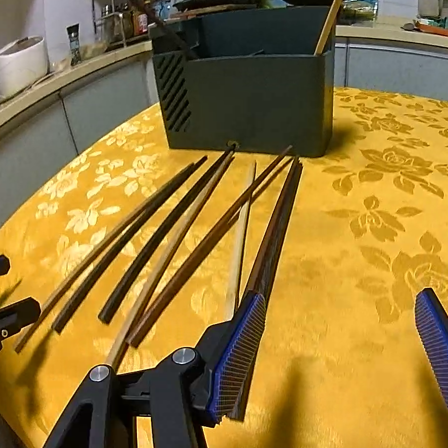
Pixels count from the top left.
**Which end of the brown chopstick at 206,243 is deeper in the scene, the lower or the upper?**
the upper end

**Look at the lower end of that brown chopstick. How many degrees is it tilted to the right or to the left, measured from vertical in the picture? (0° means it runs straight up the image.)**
to the left by 38 deg

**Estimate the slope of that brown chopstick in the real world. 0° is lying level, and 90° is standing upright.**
0 deg

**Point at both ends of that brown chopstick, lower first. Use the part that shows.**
131,346 and 290,146

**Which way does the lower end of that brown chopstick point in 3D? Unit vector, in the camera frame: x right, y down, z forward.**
x=-0.52, y=0.61, z=-0.59

